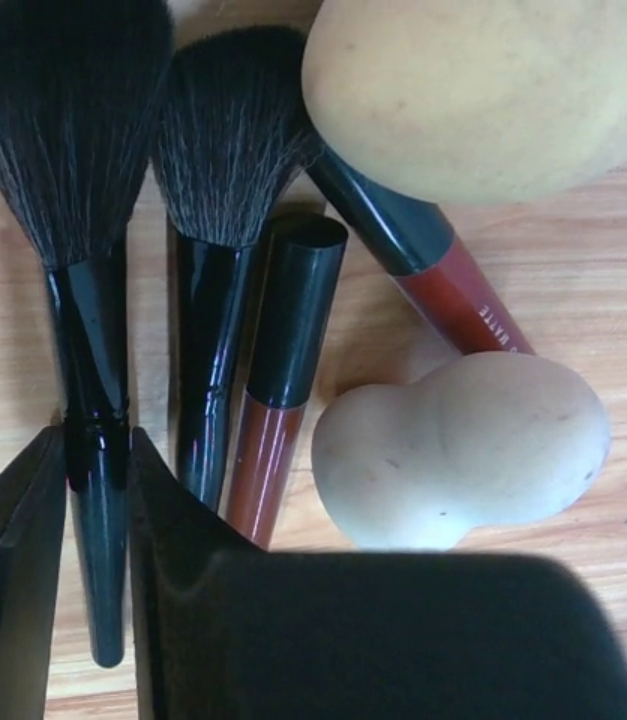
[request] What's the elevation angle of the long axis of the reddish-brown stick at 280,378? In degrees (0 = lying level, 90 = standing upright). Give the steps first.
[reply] Ends: lower 247,543; upper 312,212
Axis, upper to lower (right, down, forward): [-0.17, 0.77, 0.62]
Up: [0.33, 0.63, -0.70]
Result: 0°
